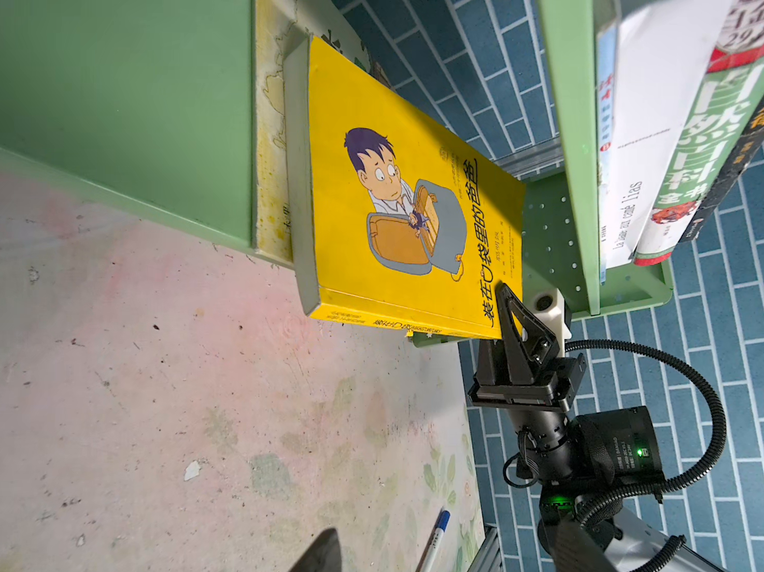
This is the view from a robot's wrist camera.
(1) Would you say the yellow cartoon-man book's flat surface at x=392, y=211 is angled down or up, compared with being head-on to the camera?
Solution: up
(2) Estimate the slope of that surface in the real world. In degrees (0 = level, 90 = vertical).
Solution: 19°
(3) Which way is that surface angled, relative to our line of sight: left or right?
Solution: right
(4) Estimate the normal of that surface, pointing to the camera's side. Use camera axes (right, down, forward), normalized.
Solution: (0.59, -0.28, -0.75)
